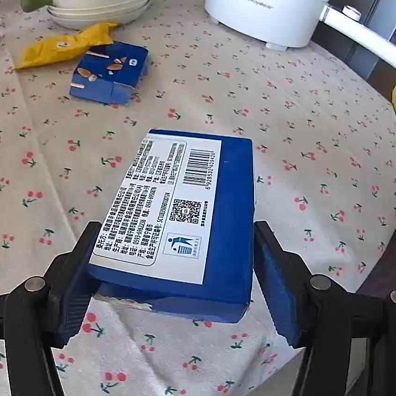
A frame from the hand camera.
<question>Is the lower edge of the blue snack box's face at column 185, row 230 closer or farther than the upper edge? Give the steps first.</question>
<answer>Normal (right, down, forward): x=0.06, y=-0.61, z=-0.79
Result: Closer.</answer>
